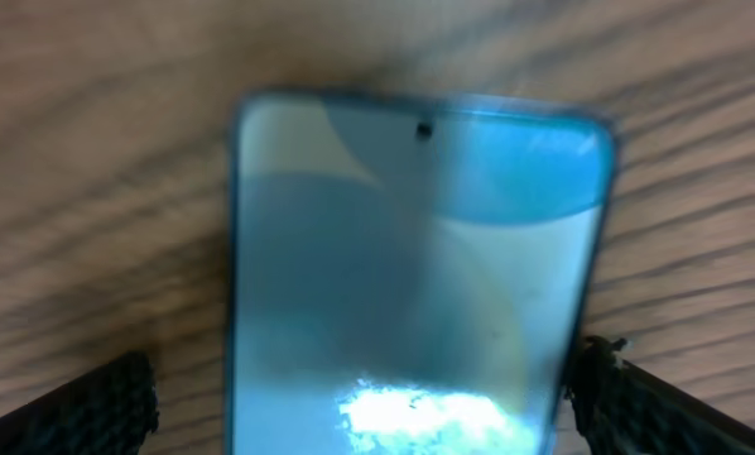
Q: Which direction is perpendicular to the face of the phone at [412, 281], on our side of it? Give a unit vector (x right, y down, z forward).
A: x=0.01, y=0.26, z=-0.97
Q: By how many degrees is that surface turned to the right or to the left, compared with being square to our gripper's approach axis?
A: 3 deg left.
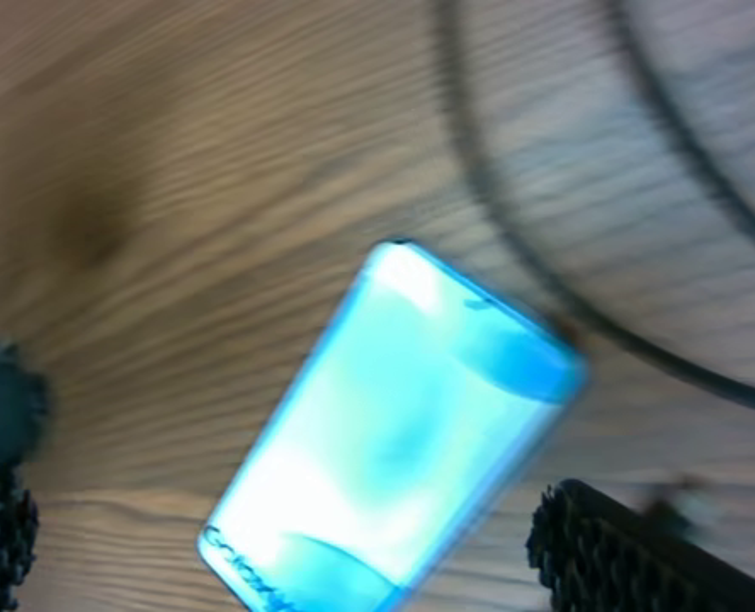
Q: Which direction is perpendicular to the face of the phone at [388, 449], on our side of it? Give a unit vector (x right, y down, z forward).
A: x=-0.32, y=0.06, z=-0.94
